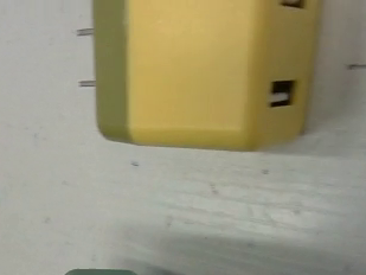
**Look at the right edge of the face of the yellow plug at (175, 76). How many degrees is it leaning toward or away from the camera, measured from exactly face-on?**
36° toward

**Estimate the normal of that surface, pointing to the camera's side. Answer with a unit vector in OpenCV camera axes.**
(-0.57, 0.11, -0.81)

